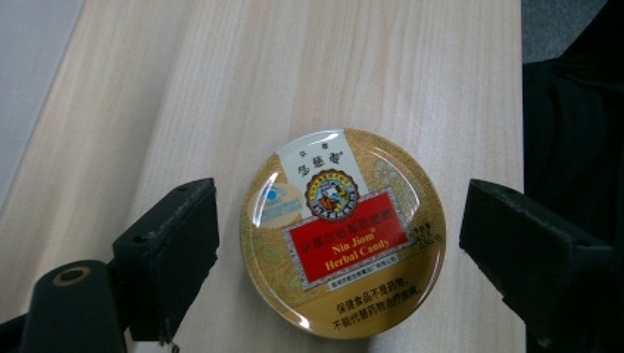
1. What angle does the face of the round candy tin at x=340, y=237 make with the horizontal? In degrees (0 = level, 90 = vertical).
1 degree
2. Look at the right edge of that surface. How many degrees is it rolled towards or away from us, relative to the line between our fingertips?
3 degrees away
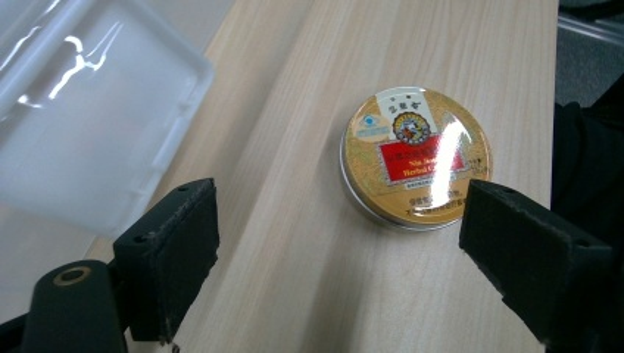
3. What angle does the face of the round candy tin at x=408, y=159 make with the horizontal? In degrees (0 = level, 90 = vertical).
1 degree
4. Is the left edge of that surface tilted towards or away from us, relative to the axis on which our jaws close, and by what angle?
3 degrees towards
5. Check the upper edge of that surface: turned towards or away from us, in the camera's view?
away
